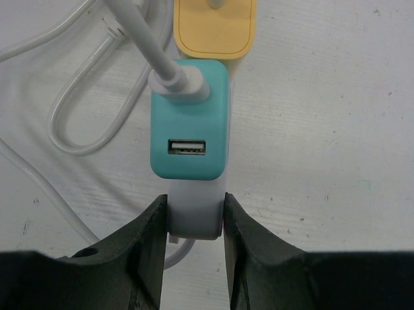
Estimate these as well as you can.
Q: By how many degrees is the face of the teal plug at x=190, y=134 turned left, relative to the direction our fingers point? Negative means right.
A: -2
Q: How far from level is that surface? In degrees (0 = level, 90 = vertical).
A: 8 degrees
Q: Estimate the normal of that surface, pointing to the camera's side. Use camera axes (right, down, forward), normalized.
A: [0.03, 0.18, -0.98]
